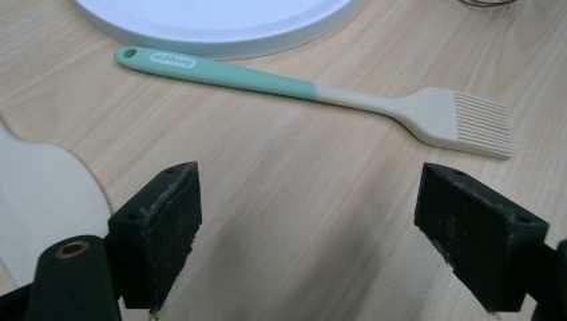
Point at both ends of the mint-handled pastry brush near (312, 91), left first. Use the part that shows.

(115, 52) and (521, 134)

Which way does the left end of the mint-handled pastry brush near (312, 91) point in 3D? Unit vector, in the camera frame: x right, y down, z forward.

x=-0.97, y=-0.21, z=0.07

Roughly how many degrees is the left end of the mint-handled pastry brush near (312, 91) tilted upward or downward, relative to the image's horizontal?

11° upward

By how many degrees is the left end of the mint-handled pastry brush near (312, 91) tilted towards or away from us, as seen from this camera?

2° away from us

